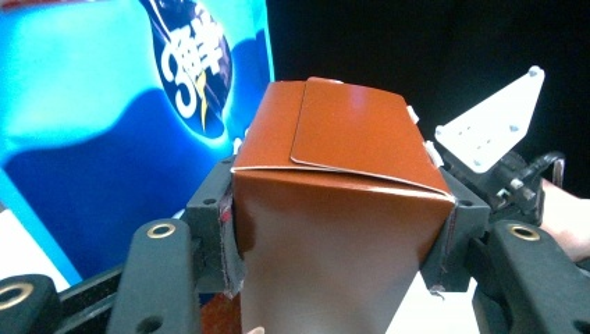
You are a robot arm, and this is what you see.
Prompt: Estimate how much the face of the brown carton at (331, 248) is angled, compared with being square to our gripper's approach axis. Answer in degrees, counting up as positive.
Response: -14

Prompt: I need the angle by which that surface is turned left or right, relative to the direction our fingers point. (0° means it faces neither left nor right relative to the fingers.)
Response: 3 degrees left

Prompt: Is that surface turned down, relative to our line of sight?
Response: yes

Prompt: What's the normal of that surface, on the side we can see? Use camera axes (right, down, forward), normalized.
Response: (-0.06, 0.51, -0.86)

